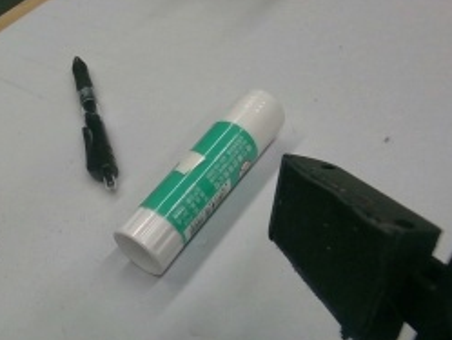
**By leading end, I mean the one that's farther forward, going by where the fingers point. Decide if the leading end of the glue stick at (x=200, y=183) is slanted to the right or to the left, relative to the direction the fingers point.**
To the right

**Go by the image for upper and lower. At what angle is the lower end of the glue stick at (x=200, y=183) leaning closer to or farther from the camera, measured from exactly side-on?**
32° closer to the camera

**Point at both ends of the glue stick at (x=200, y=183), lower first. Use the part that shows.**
(x=132, y=260) and (x=275, y=98)

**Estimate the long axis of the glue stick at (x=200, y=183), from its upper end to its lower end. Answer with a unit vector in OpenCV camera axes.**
[-0.54, 0.64, -0.55]

